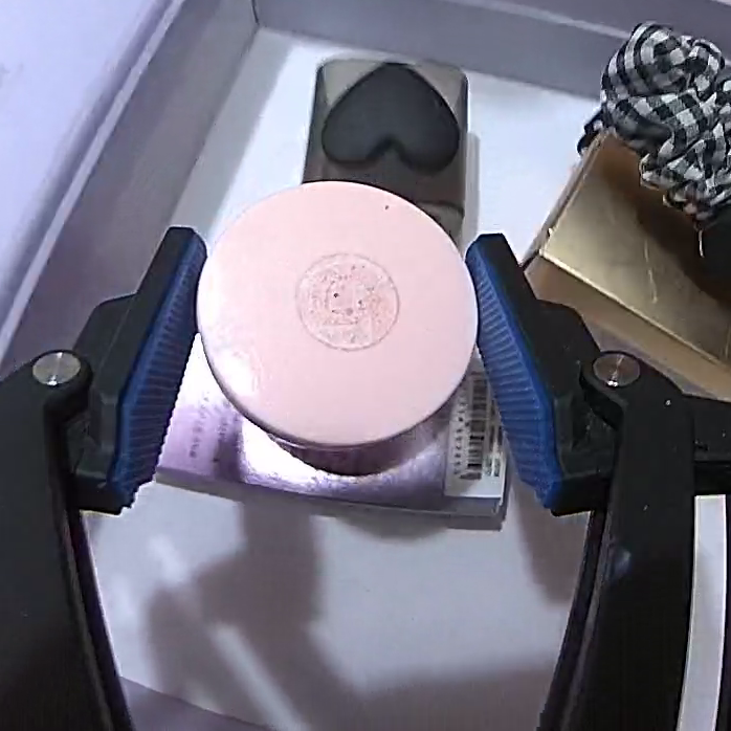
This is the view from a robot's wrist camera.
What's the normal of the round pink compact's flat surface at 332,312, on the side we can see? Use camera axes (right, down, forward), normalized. [0.13, -0.14, -0.98]
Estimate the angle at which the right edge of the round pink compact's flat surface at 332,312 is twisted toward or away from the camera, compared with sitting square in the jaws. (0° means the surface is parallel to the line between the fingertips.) Away from the camera by 3 degrees.
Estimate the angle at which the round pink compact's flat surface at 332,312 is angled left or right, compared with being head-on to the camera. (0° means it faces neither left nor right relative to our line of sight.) Right by 5 degrees.
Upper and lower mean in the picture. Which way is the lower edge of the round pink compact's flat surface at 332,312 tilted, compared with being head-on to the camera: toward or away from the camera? Toward the camera.
